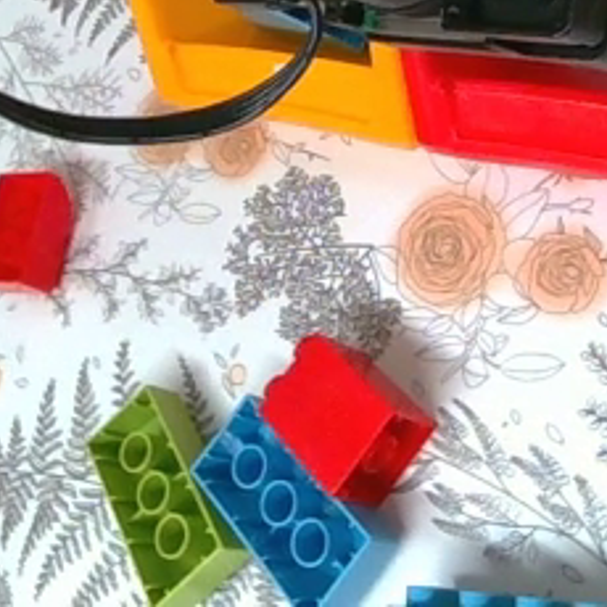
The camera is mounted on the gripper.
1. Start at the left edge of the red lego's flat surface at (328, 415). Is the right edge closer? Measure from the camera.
Yes
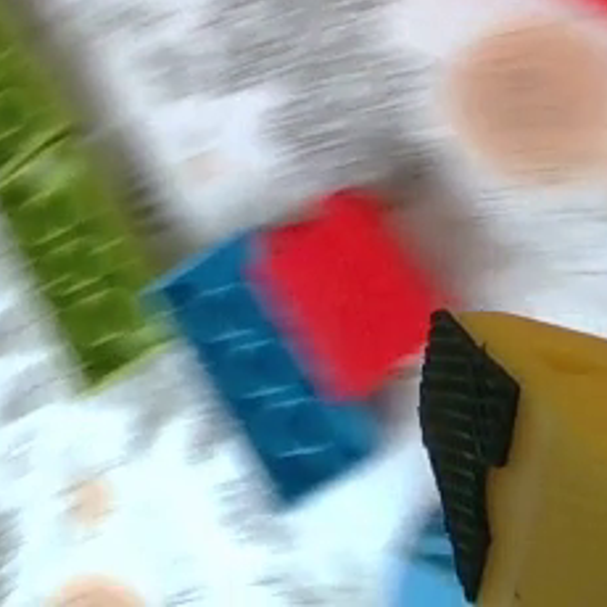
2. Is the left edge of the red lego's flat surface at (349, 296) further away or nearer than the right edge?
Further away
